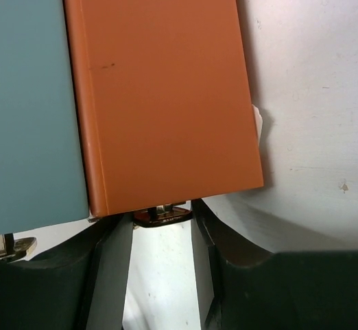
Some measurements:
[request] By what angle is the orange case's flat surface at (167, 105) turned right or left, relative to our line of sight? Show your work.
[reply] Normal (right, down, forward): [0.37, -0.05, -0.93]
Result: right by 20 degrees
